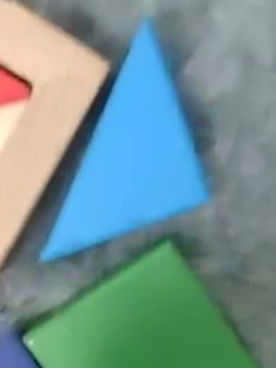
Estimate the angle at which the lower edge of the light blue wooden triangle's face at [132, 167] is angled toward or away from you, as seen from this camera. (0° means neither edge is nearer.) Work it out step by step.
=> Normal (right, down, forward): (-0.05, 0.13, -0.99)
Result: Away by 6°
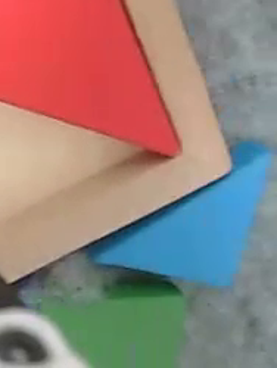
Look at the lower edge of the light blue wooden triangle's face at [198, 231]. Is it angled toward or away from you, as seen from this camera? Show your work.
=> Normal (right, down, forward): (0.43, 0.37, -0.82)
Result: Away
